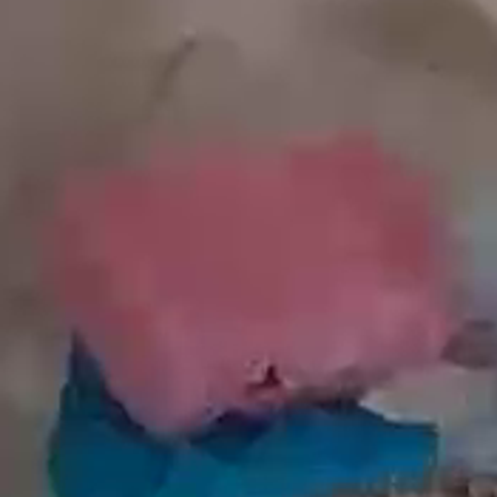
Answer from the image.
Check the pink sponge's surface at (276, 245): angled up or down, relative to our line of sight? Up
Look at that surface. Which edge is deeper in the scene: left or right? The right edge
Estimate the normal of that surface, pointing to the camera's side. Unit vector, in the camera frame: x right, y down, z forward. [0.23, -0.67, -0.70]
